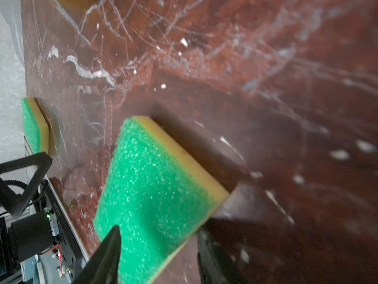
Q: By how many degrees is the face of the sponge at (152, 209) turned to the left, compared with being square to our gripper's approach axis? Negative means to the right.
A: 41
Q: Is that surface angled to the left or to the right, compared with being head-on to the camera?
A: To the left
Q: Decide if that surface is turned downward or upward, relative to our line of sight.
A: Downward
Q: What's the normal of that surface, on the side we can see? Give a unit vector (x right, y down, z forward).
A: (-0.46, 0.09, -0.89)
